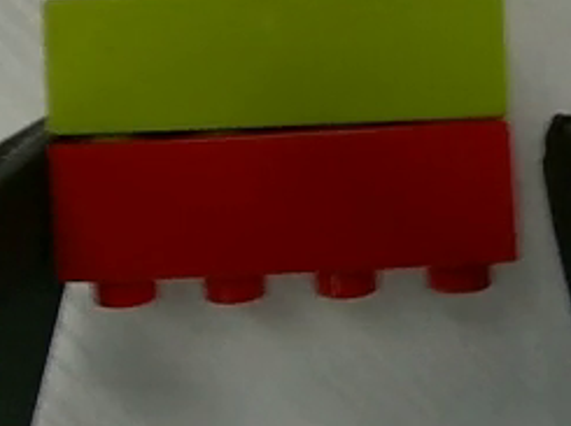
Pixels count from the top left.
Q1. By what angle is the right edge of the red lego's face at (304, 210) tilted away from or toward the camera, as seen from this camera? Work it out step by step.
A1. Normal (right, down, forward): [-0.09, 0.22, -0.97]
Result: Toward the camera by 4°

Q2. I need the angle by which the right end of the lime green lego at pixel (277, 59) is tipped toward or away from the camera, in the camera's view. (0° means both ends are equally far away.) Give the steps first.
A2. Ends: right (505, 51); left (46, 67)
Axis, left to right (right, down, forward): [0.99, -0.02, -0.11]
Result: Toward the camera by 7°

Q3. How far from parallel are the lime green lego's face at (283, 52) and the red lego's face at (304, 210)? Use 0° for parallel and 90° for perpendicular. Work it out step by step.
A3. Normal (right, down, forward): [-0.10, 0.18, -0.98]
Other normal: [-0.09, 0.22, -0.97]
Result: 2°

